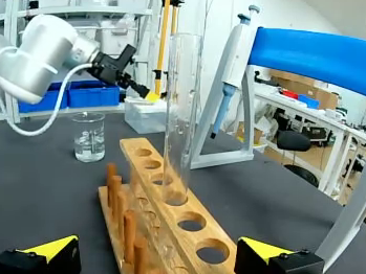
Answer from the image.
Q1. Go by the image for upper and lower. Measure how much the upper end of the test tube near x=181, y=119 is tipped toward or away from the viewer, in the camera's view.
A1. 18 deg toward

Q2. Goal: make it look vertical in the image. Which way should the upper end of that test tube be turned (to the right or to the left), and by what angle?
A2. turn it 4 deg left

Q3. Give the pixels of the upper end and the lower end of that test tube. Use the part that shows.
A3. x=186, y=33 and x=173, y=205

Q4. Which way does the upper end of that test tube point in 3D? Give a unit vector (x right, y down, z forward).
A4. [0.08, -0.94, -0.34]

